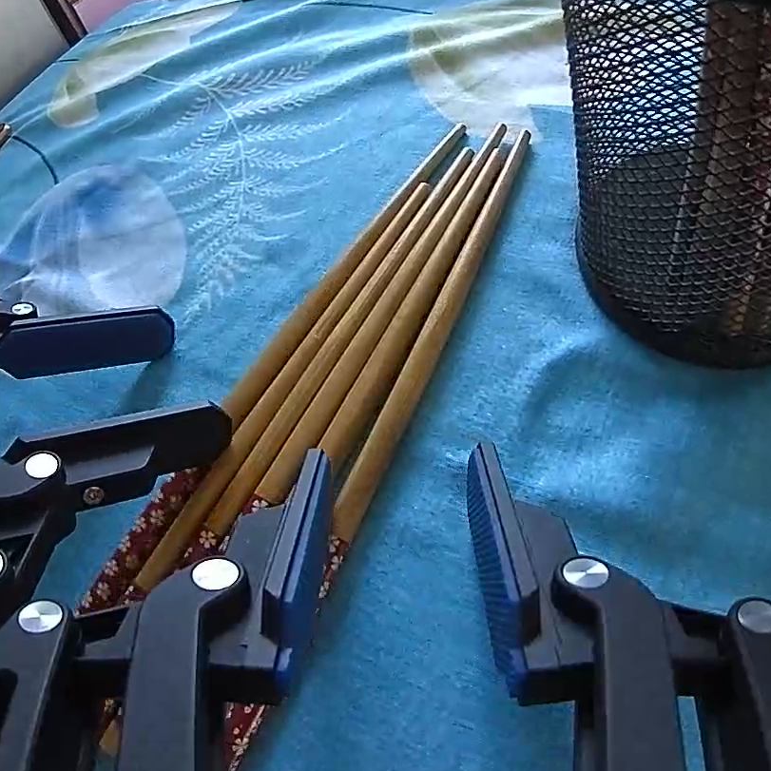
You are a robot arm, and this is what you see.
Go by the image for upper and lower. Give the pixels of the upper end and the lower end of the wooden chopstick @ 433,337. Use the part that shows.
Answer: 528,132 and 335,540
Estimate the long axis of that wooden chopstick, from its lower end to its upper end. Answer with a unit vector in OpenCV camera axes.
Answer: [0.42, -0.83, 0.36]
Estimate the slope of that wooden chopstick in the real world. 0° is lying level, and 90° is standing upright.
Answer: 0°
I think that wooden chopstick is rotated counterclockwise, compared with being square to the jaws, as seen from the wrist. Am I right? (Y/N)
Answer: N
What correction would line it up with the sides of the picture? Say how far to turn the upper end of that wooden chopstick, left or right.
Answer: turn it 25° left
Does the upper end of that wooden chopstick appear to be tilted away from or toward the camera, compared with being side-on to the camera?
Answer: away
